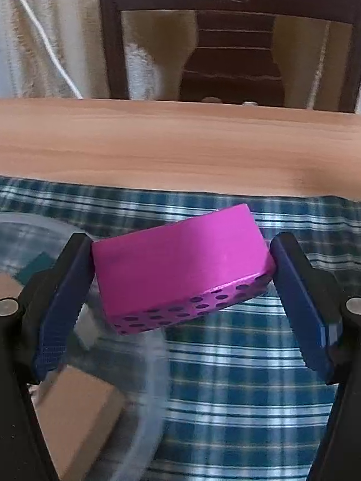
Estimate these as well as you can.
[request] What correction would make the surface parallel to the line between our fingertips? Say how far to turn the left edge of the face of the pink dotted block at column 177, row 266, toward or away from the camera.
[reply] Turn it 3° toward the camera.
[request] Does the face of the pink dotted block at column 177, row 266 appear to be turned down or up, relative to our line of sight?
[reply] Up.
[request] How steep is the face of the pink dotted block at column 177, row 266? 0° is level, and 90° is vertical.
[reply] 12°.
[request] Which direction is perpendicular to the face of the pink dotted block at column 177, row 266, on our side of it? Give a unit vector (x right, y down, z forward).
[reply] (-0.04, -0.48, -0.87)
